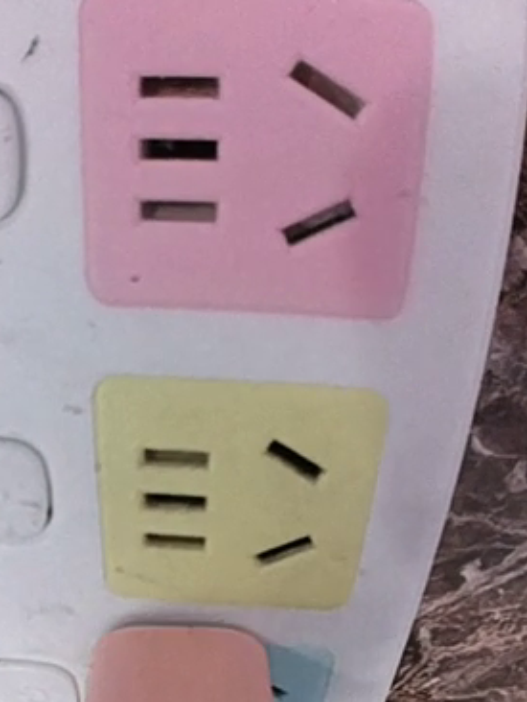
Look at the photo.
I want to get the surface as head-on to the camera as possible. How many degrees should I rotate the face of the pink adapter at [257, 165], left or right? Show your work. Normal (right, down, forward): (0.03, 0.39, -0.92)
Result: turn it 1° left
